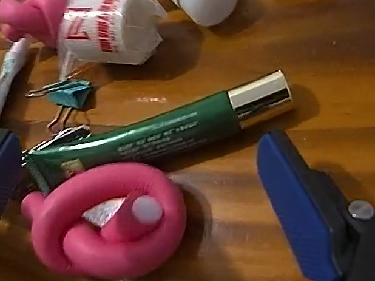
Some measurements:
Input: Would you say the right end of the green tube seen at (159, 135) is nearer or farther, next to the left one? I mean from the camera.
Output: nearer
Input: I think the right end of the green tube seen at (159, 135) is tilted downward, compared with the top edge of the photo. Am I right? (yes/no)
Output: no
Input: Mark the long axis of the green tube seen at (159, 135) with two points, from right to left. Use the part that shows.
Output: (290, 92) and (25, 168)
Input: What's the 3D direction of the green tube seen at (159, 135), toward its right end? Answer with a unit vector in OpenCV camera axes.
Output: (0.94, -0.27, -0.22)
